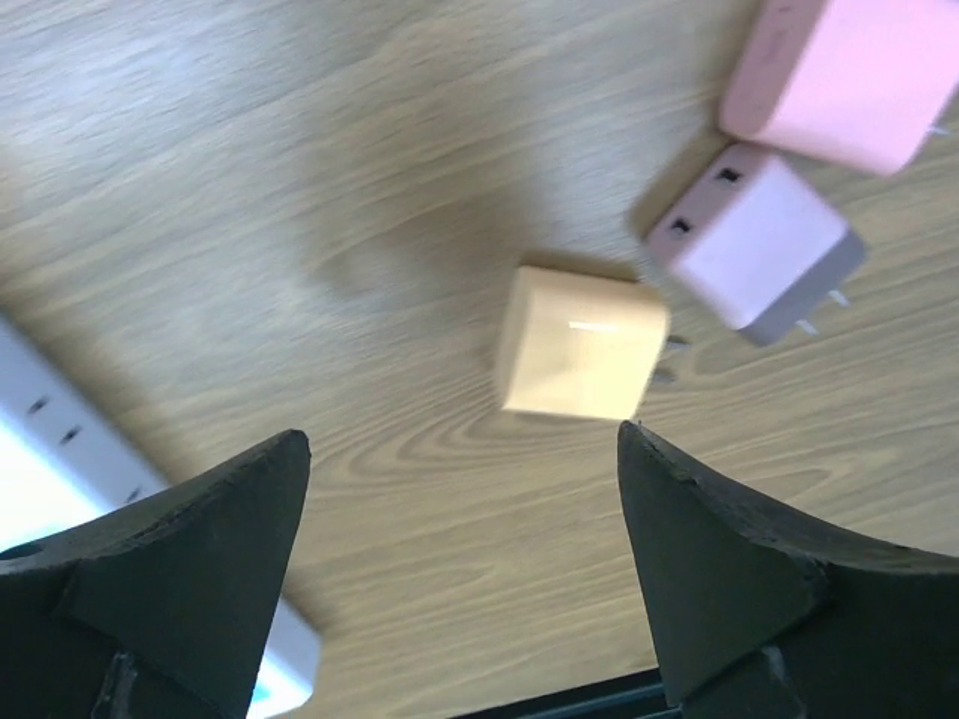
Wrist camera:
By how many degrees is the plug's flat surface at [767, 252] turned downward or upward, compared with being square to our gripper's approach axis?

Up by 21°

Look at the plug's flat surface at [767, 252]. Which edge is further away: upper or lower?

Lower

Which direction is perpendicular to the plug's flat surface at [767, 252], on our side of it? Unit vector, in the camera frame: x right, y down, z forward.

[0.04, 0.48, -0.88]

